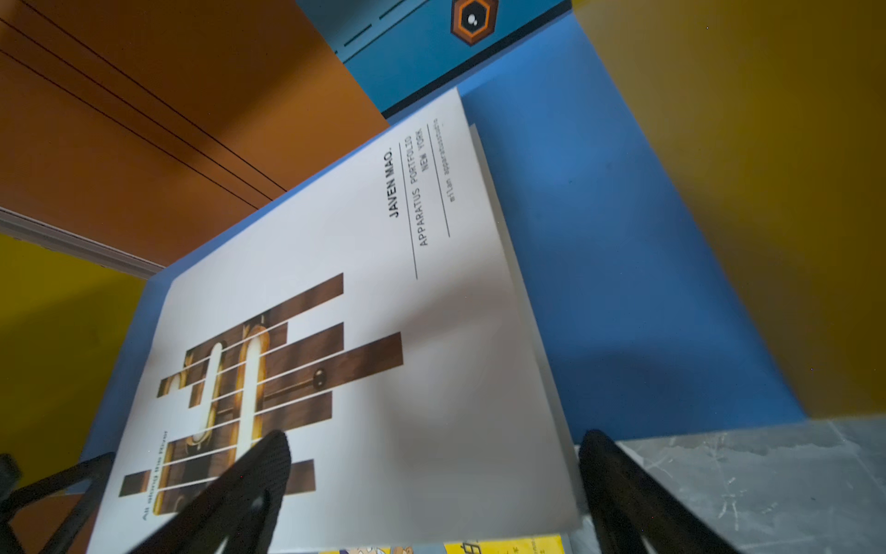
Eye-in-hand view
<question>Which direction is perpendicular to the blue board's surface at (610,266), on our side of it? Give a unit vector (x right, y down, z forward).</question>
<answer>(-0.47, -0.36, -0.80)</answer>
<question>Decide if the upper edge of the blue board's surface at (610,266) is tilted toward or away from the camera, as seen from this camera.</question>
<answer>Away</answer>
